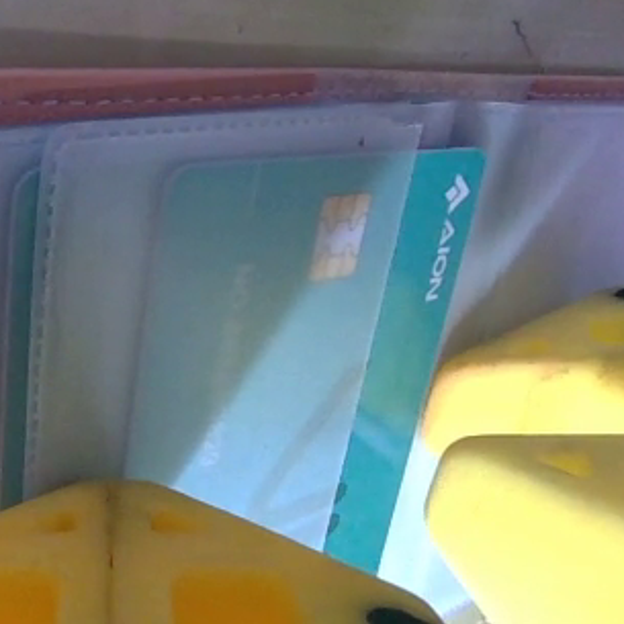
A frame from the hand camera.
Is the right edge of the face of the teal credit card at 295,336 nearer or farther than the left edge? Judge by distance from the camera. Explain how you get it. Normal (right, down, forward): x=0.68, y=0.39, z=-0.62
Result: Farther
